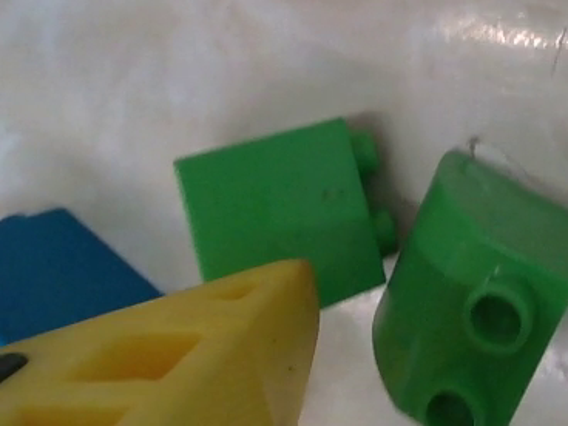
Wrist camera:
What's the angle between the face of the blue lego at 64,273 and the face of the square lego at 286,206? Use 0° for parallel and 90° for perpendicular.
65°
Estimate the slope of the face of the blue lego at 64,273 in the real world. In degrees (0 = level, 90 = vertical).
83°
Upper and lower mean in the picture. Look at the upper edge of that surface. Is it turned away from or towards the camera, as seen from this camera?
away
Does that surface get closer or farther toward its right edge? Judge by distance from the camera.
farther
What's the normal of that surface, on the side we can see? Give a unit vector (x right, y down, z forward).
(0.46, -0.78, -0.42)
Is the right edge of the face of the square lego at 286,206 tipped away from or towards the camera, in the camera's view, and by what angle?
8° away
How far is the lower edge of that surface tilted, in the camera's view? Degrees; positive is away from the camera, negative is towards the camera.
3
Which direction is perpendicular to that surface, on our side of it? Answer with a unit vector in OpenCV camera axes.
(0.13, 0.06, -0.99)
